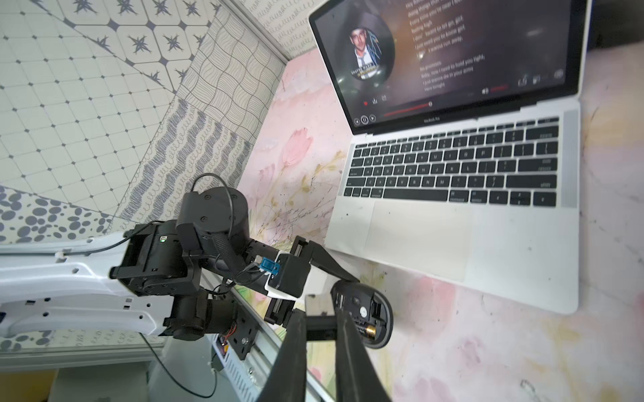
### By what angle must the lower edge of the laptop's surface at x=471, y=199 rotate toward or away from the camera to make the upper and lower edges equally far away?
Turn it away from the camera by 21 deg.

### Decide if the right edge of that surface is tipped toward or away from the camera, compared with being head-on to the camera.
Toward.

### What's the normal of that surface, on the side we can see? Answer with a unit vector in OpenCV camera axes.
x=-0.64, y=-0.34, z=-0.68

